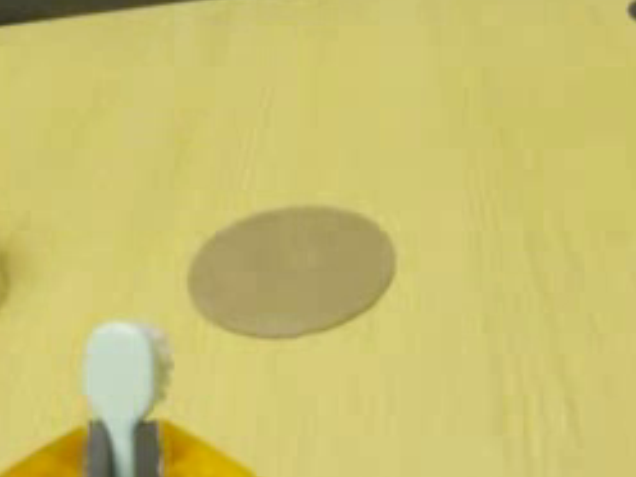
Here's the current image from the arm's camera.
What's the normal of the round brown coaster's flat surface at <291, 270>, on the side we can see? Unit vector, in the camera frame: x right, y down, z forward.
[-0.10, -0.76, -0.64]
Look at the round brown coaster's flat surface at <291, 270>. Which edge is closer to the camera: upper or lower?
lower
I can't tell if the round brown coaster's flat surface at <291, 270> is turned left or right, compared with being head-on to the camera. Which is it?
left
